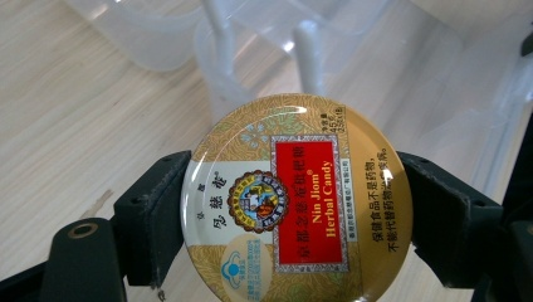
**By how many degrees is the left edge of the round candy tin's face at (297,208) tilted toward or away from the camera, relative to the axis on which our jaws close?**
0 degrees.

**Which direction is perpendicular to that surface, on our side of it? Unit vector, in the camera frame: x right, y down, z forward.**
x=0.00, y=-0.21, z=-0.98

